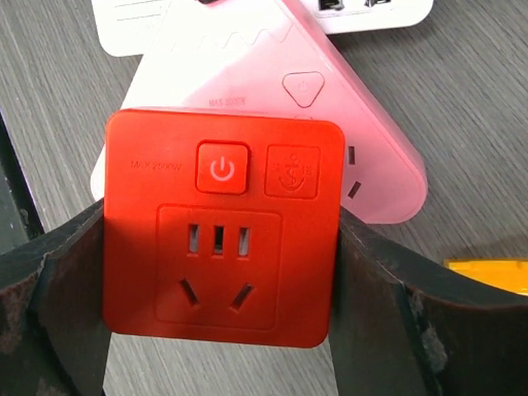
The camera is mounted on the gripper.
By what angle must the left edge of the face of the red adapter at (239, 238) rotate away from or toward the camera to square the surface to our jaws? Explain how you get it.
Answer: Normal (right, down, forward): (0.03, 0.15, -0.99)
Line between the fingertips: (1.00, 0.00, 0.08)
Result: turn it 2 degrees toward the camera
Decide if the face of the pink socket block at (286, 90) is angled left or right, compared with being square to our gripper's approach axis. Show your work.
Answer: Normal (right, down, forward): (-0.25, 0.33, -0.91)
Fingers: (-0.04, -0.83, 0.56)
Result: left
